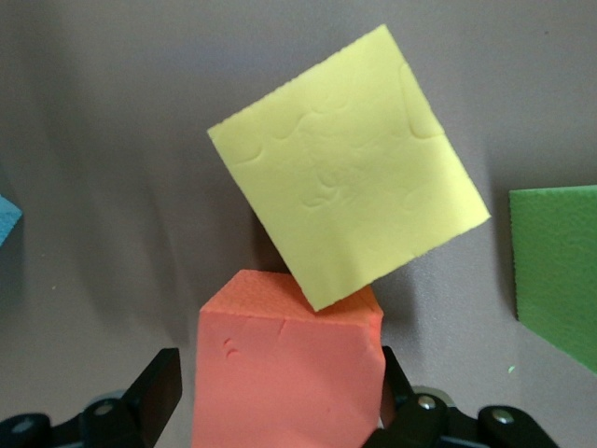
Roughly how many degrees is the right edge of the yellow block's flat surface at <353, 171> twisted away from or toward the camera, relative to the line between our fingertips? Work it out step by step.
Normal (right, down, forward): (-0.07, 0.07, -1.00)
Line between the fingertips: (1.00, -0.01, 0.00)
Result: Toward by 4°.
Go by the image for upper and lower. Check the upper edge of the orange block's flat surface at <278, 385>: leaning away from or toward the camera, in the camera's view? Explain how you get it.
Normal (right, down, forward): (-0.09, 0.08, -0.99)
Result: Toward.
